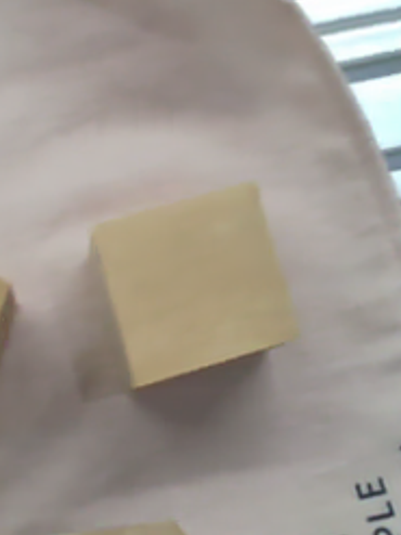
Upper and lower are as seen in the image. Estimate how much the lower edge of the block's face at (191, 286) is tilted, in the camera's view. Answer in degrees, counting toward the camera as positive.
8
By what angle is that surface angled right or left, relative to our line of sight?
Right by 6 degrees
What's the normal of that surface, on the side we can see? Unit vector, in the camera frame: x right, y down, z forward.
[0.11, -0.16, -0.98]
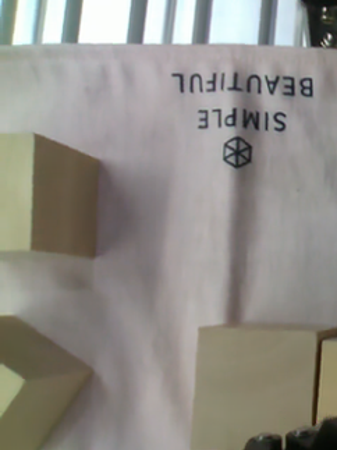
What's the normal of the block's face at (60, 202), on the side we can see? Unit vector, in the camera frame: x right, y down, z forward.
[0.91, -0.02, -0.42]
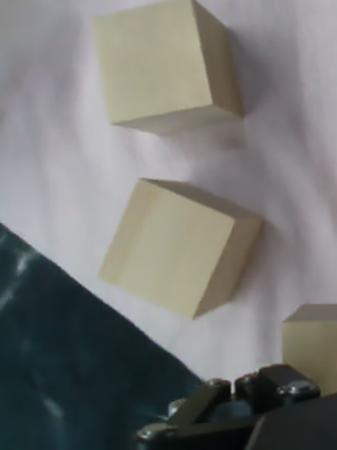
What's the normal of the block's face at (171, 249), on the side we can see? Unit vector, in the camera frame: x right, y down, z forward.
[-0.39, 0.04, -0.92]
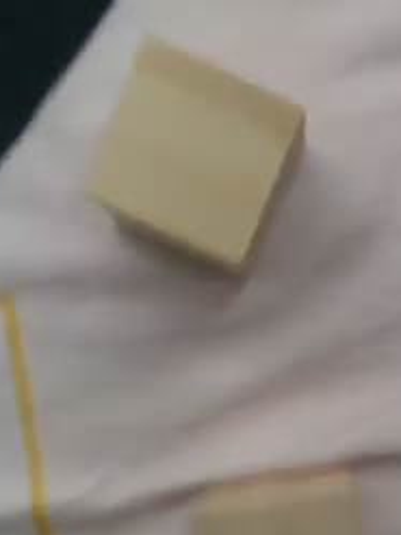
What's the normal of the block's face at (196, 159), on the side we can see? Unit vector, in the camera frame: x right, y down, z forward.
[-0.11, -0.06, -0.99]
